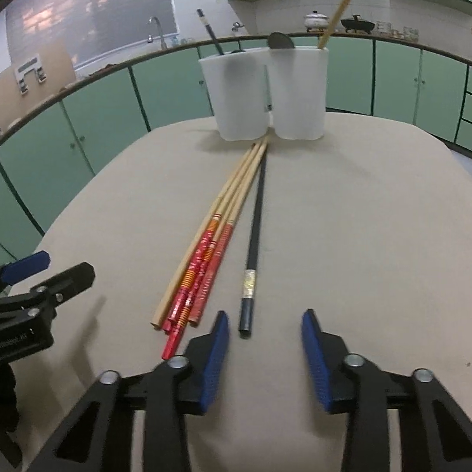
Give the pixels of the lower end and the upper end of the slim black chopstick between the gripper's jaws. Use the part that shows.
<244, 337> and <265, 149>

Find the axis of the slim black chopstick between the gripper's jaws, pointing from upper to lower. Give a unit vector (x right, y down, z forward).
[-0.13, 0.71, -0.70]

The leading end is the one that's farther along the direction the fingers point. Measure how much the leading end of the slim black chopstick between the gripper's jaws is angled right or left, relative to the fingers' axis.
4 degrees right.

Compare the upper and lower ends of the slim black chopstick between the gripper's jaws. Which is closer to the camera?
Lower.

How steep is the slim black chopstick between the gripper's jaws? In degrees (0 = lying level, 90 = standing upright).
1 degree.

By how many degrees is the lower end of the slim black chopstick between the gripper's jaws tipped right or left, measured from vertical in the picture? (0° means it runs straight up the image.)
7 degrees left.

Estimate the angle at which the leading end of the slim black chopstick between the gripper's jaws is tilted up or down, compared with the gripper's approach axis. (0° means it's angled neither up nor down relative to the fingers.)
35 degrees up.

